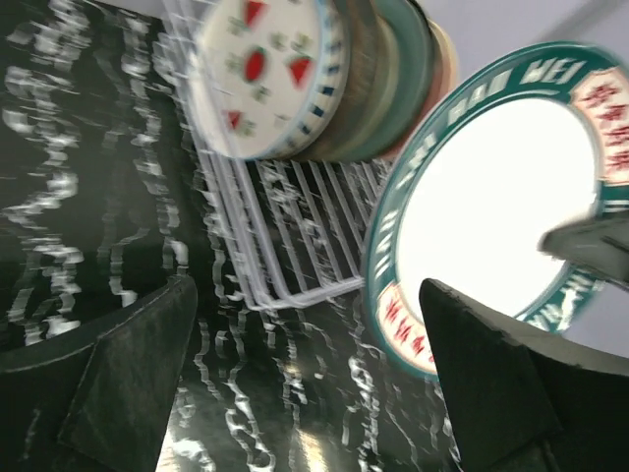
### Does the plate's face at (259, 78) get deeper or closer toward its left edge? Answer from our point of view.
Deeper.

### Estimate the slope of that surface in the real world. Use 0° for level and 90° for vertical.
75°.

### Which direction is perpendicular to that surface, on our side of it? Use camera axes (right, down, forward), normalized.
x=-0.59, y=0.04, z=-0.81

